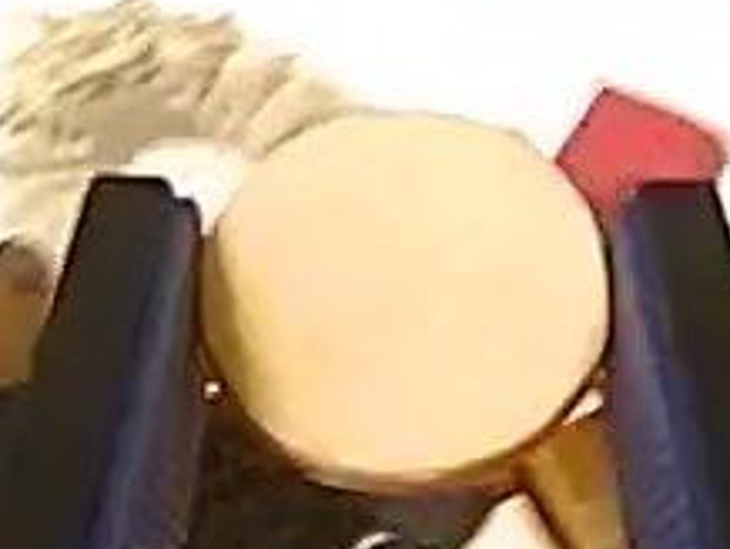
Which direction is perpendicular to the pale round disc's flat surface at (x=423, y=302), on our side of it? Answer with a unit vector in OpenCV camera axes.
[0.00, -0.36, -0.93]
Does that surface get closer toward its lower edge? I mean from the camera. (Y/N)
Y
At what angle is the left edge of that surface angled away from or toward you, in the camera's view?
2° toward me
